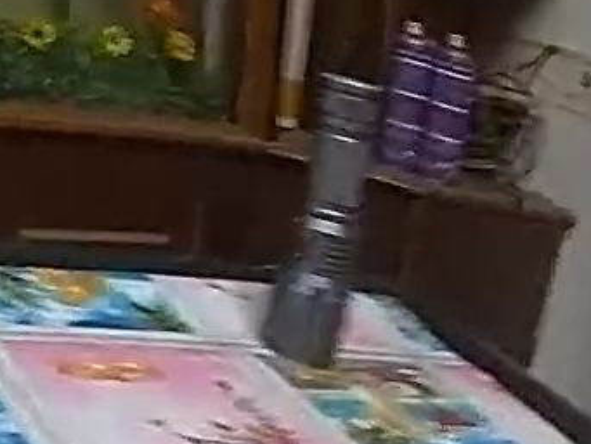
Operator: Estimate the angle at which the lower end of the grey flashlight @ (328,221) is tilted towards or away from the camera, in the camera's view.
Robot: away by 5°
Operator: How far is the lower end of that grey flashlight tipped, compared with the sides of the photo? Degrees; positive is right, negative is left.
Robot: -13
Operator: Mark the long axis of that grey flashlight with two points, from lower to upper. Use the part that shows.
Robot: (292,364) and (356,77)
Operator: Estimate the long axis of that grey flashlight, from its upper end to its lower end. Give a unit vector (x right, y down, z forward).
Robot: x=-0.26, y=0.96, z=0.10
